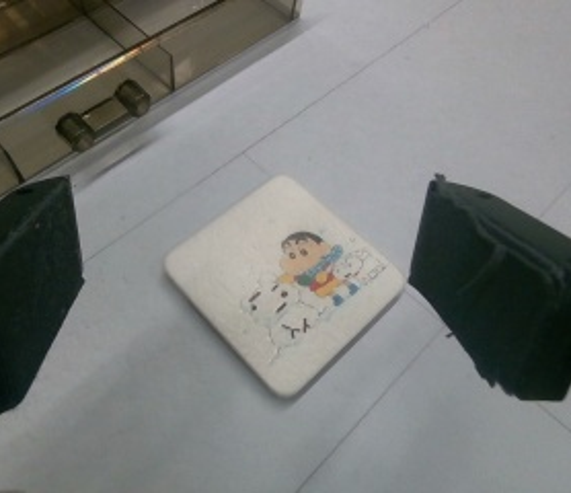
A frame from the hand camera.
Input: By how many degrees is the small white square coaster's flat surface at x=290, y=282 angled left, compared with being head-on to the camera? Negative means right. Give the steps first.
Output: Normal (right, down, forward): x=0.14, y=-0.49, z=-0.86
Result: -10
